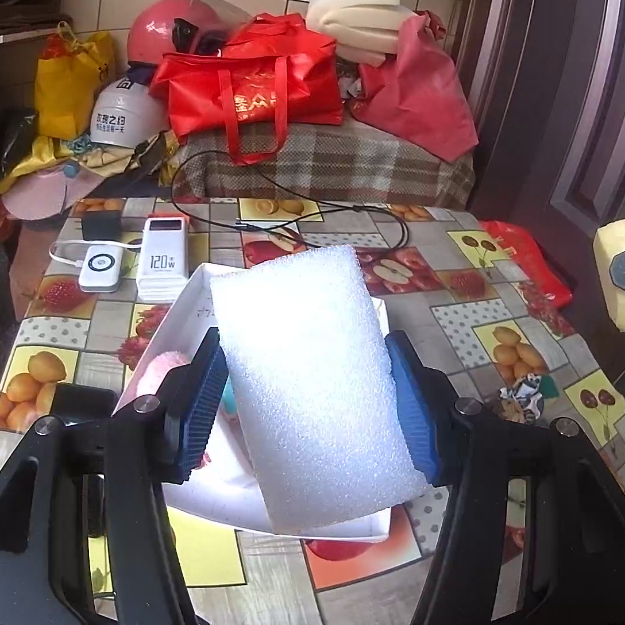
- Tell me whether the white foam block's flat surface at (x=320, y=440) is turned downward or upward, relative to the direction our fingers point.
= upward
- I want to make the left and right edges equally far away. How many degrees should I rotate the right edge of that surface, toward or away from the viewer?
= turn it toward the viewer by 3 degrees
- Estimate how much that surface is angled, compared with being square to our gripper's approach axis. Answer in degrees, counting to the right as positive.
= 0
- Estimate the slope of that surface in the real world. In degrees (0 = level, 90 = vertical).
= 39 degrees
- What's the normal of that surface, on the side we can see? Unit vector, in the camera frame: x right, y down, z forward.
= [0.03, -0.11, -0.99]
